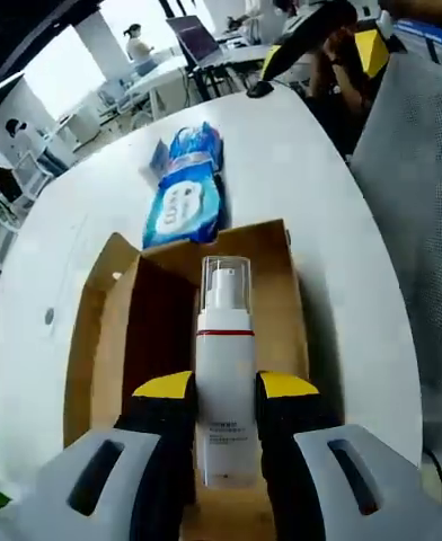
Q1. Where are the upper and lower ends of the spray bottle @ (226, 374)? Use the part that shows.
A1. (223, 257) and (229, 487)

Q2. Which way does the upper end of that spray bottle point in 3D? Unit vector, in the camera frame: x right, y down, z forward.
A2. [-0.01, -0.87, 0.49]

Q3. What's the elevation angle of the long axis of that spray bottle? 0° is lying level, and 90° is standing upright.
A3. 1°.

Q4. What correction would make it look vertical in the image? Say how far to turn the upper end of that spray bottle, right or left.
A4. Turn it right by 1°.

